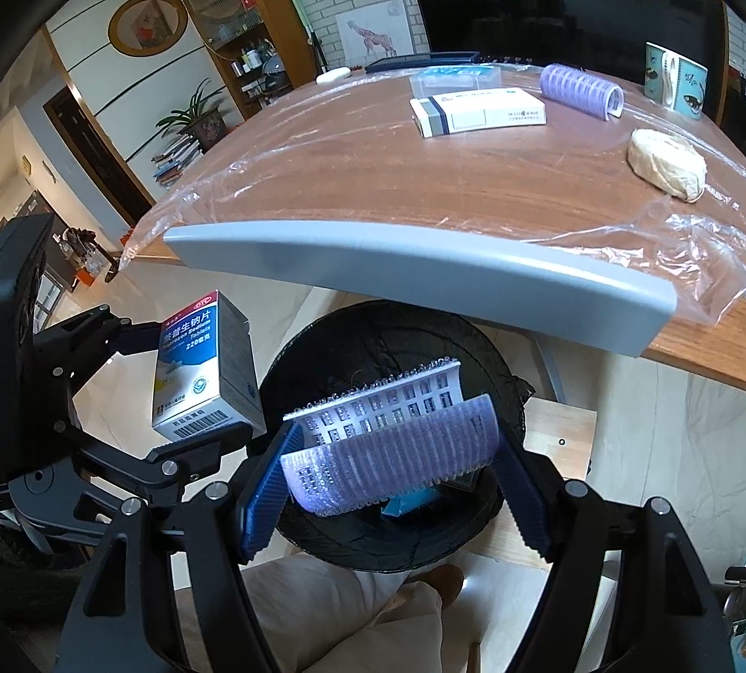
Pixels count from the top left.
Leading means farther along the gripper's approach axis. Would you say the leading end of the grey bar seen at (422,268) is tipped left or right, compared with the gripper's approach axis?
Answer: Left
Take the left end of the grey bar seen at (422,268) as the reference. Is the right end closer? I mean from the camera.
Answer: Yes
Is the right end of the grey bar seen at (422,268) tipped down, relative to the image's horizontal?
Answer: Yes
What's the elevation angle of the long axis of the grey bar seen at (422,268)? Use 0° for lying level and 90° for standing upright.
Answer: 0 degrees
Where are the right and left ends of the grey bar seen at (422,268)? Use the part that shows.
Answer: (673,328) and (163,247)
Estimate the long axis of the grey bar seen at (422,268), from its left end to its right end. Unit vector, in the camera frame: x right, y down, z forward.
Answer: (0.87, 0.22, -0.44)
